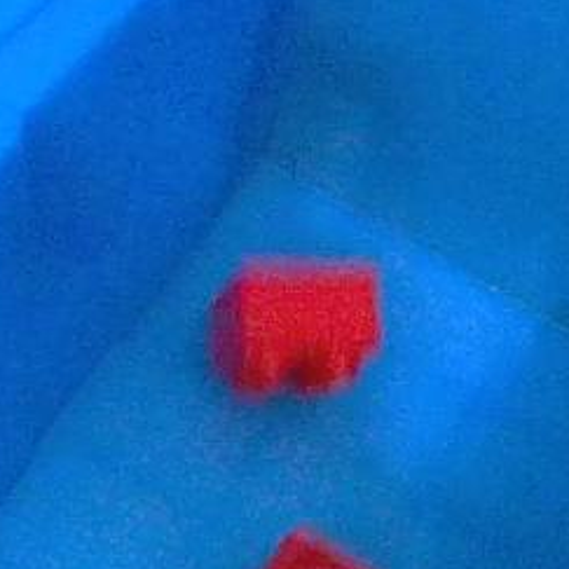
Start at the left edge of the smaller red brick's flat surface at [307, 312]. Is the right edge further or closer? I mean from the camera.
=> Further.
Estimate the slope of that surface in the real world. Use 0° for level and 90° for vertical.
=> 5°.
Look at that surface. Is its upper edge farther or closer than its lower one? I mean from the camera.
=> Farther.
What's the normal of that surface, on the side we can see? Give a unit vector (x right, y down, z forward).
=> (0.24, -0.45, -0.86)
